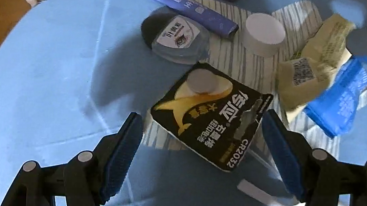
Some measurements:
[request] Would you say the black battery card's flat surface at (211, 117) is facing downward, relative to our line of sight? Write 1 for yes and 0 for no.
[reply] 0
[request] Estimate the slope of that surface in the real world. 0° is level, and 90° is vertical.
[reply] 6 deg
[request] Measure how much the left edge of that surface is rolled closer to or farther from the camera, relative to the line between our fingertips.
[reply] Closer by 2 deg
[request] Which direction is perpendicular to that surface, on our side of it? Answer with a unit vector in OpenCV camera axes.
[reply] [-0.03, -0.43, -0.90]
